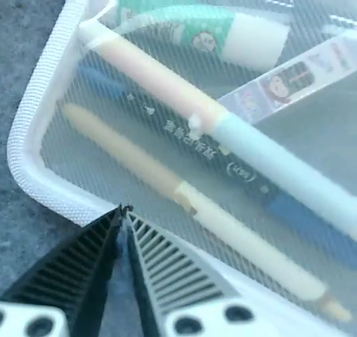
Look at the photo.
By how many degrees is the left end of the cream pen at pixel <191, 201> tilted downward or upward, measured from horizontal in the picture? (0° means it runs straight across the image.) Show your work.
Ends: left <62, 105>; right <350, 320>
Result: Up by 37°.
